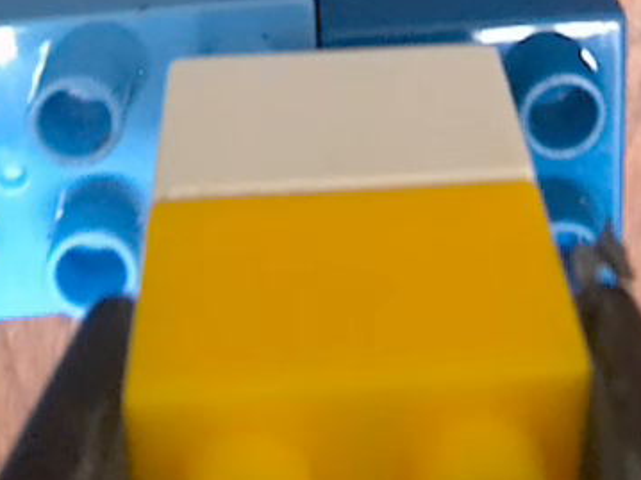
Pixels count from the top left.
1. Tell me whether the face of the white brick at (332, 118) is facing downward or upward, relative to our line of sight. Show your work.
Normal (right, down, forward): x=-0.03, y=-0.76, z=-0.65
Result: upward
